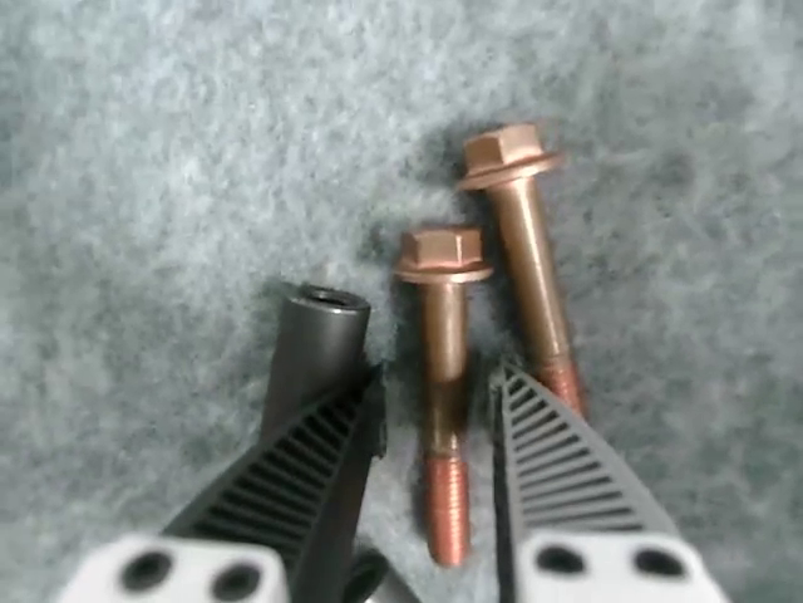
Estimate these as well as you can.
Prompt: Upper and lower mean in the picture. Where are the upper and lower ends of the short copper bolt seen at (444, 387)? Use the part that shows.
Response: (442, 226) and (446, 565)

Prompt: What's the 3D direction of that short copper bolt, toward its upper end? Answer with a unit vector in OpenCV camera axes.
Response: x=-0.03, y=-0.98, z=-0.22

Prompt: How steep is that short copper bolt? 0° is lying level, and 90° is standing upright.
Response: 6 degrees.

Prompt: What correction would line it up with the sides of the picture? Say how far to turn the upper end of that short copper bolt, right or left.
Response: Turn it right by 1 degree.

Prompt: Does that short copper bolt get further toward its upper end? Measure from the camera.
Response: No.

